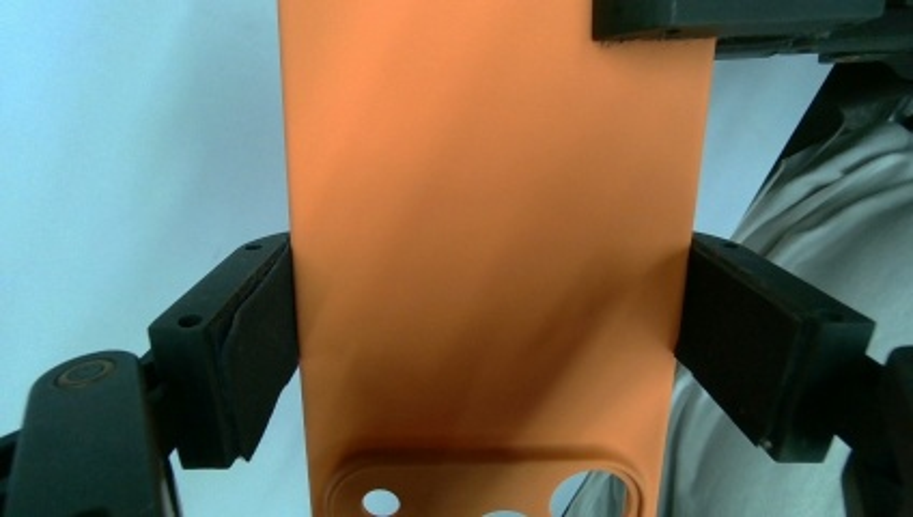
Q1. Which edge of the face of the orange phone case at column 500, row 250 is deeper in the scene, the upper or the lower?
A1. lower

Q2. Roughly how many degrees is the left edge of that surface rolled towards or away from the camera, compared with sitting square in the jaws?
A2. 1 deg towards

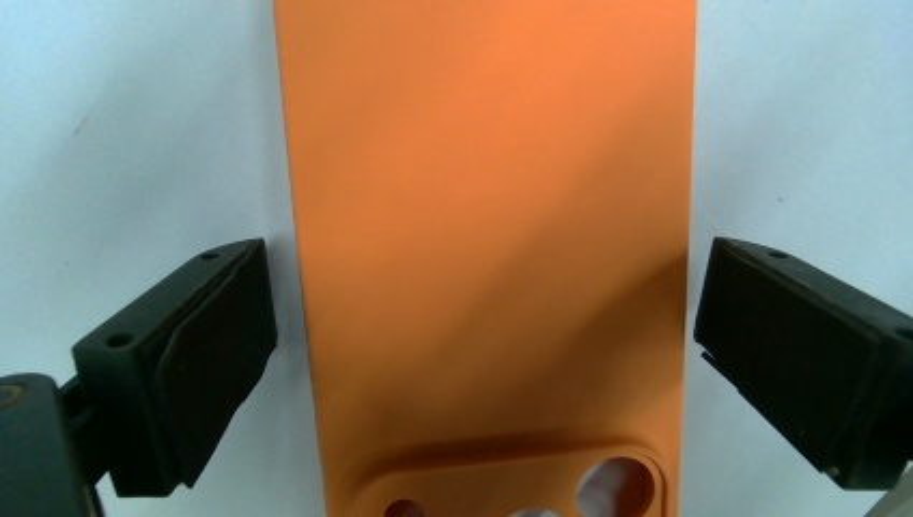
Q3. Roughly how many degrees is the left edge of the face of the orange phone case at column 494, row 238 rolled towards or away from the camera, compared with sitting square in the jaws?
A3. 6 deg towards

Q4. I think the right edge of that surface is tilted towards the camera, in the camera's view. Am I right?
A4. nope

